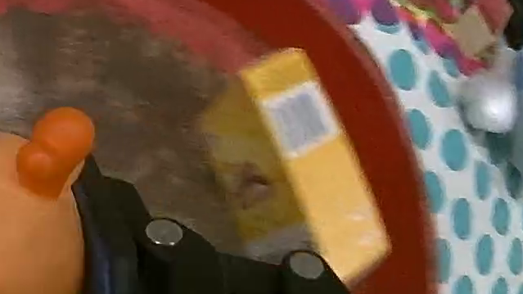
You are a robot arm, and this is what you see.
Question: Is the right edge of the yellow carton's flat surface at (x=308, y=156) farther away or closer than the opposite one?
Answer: farther away

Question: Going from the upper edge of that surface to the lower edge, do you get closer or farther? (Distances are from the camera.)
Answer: closer

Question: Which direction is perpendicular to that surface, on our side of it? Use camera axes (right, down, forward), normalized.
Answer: [0.45, -0.31, -0.83]

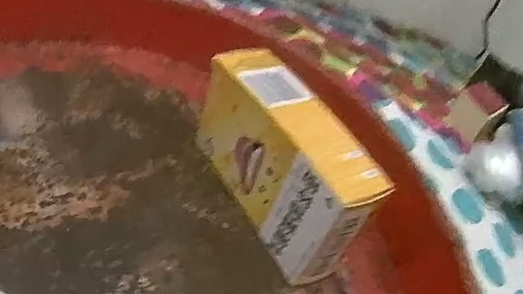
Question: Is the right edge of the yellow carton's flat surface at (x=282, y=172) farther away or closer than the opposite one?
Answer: closer

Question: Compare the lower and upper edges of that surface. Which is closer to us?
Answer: the upper edge

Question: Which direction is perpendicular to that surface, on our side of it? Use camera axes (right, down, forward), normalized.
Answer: [-0.77, 0.19, -0.61]

